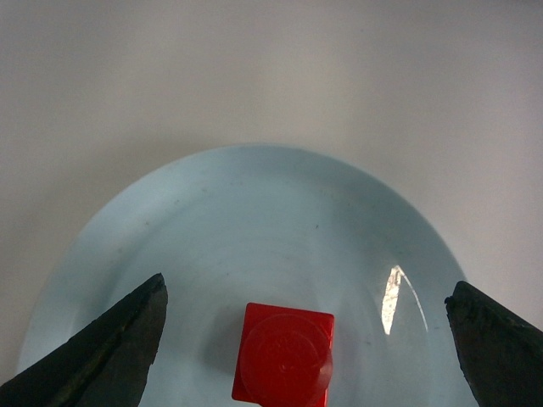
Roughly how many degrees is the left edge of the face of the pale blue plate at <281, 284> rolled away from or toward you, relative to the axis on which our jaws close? 0°
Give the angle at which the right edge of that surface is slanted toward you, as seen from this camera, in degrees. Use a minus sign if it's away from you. 0
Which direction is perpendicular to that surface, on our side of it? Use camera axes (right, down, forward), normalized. x=-0.03, y=-0.32, z=-0.95
